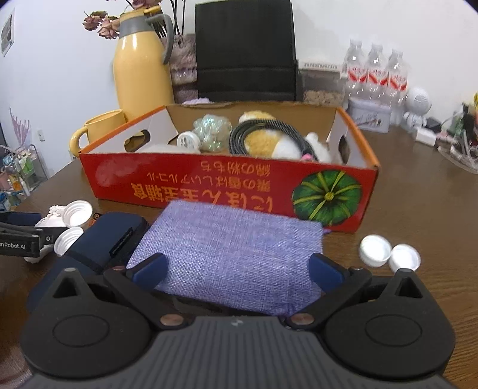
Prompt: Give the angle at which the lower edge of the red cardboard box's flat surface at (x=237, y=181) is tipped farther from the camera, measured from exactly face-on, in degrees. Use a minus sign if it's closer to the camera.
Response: 34

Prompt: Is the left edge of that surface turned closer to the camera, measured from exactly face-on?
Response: no

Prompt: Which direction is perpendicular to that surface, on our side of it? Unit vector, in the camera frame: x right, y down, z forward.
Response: [-0.25, 0.59, -0.77]

